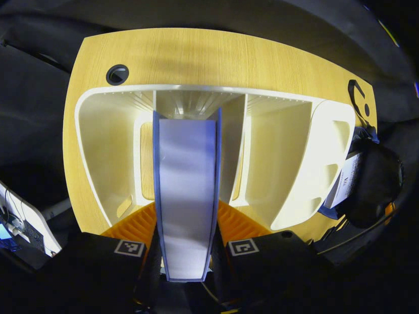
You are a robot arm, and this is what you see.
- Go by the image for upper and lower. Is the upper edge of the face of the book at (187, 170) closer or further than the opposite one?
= closer
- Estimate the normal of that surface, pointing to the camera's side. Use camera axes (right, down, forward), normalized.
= [0.15, 0.14, -0.98]
